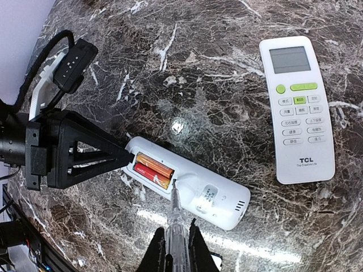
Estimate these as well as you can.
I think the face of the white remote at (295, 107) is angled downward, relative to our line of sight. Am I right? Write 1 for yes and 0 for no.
0

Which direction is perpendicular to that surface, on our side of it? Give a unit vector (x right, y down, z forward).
x=-0.39, y=-0.11, z=-0.91

